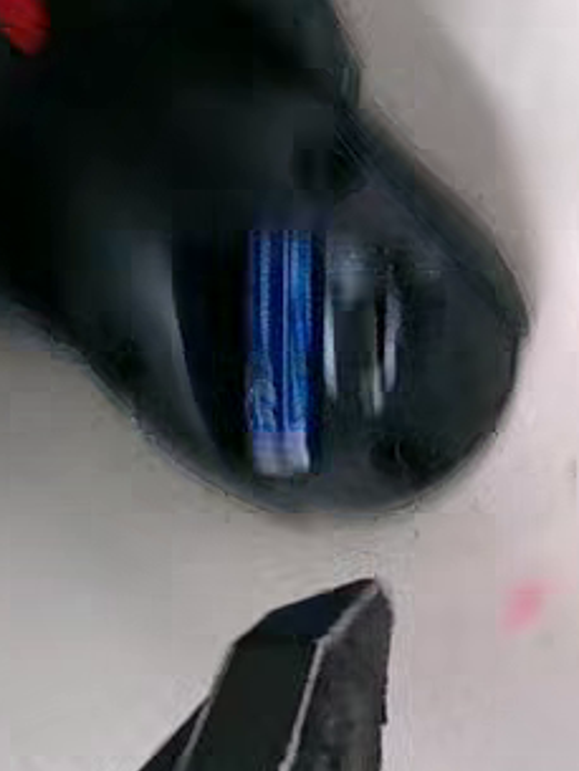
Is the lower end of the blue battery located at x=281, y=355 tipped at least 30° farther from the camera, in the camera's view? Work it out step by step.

Ends: lower x=277, y=476; upper x=284, y=229
Axis, upper to lower (right, down, forward): x=-0.04, y=0.96, z=0.27
Result: No

